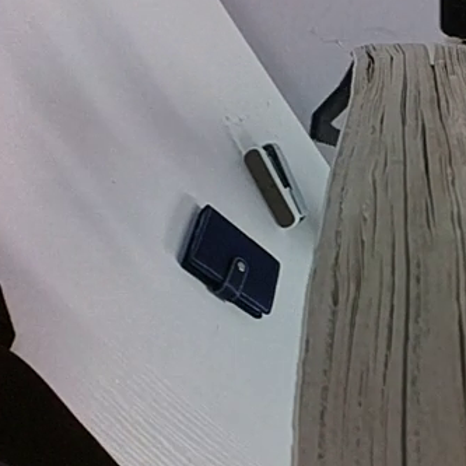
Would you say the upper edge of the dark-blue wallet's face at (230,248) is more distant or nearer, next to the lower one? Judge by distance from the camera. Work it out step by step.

Normal (right, down, forward): (0.62, -0.38, -0.69)
Result: More distant

